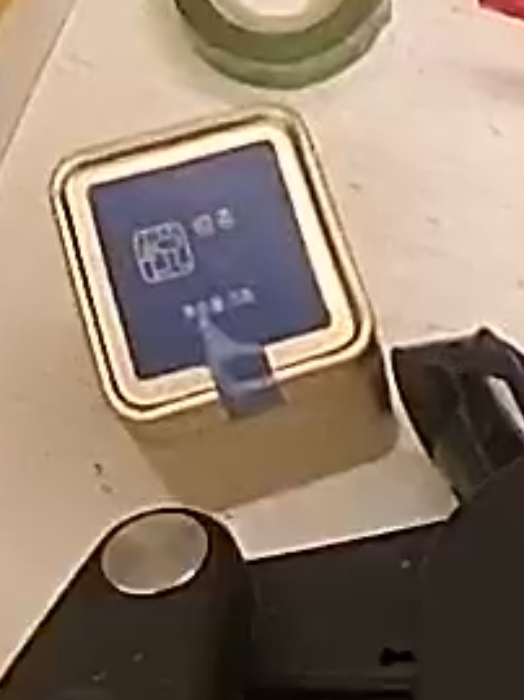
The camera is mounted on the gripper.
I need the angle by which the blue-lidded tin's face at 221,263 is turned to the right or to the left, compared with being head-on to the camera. 9° left
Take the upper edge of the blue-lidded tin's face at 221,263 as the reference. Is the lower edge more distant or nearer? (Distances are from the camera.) Nearer
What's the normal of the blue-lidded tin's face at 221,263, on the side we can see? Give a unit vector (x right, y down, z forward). x=-0.14, y=-0.37, z=-0.92
